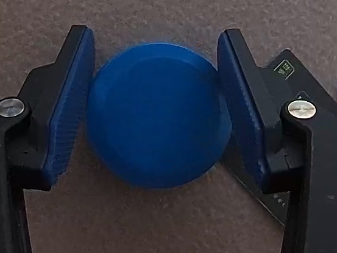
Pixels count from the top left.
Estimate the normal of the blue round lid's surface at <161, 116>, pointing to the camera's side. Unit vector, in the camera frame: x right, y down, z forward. (0.13, 0.07, -0.99)
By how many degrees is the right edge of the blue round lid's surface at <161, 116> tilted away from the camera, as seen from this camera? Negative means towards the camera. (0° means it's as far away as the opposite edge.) 7
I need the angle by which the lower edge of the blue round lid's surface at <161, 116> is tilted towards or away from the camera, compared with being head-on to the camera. 3° away from the camera
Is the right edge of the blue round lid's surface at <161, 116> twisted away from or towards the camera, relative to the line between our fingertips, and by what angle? 5° away from the camera
